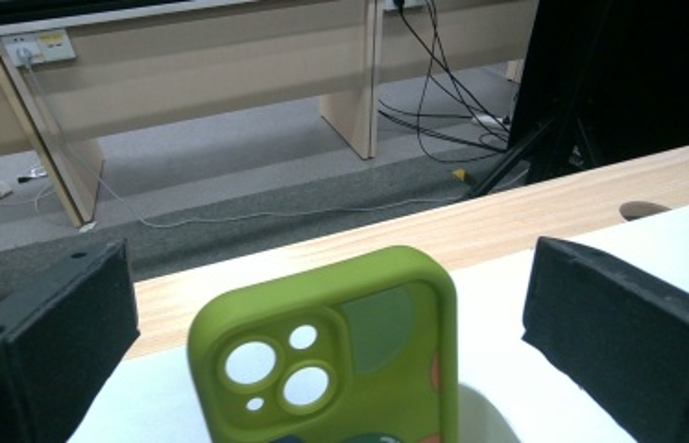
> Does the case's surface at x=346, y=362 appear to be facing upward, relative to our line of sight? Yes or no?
no
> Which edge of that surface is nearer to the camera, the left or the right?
the left edge
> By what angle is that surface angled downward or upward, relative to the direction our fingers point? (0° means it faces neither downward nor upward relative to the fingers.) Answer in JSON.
{"direction": "down", "degrees": 1}
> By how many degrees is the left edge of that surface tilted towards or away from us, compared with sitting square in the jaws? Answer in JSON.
{"direction": "towards", "degrees": 17}
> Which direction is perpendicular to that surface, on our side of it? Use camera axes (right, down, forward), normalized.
[0.40, 0.31, -0.86]
